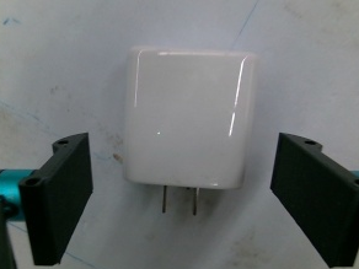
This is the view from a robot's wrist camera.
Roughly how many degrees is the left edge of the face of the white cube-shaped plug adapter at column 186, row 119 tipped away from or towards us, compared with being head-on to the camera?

3 degrees towards

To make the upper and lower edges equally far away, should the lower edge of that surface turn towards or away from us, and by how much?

Turn it 2 degrees towards us

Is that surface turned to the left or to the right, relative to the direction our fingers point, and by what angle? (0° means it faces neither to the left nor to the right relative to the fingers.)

3 degrees left

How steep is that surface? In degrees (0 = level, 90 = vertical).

1 degree

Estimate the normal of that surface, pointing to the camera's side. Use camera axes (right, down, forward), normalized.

x=0.02, y=0.09, z=-1.00

